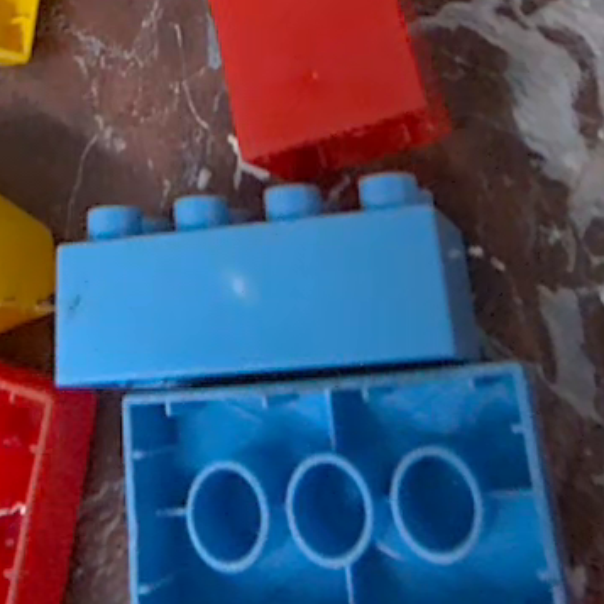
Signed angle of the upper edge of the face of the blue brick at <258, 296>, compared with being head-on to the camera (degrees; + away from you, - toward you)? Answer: 1
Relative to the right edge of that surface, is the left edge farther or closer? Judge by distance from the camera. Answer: farther
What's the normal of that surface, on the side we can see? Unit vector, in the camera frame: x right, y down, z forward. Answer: [-0.26, -0.01, -0.97]
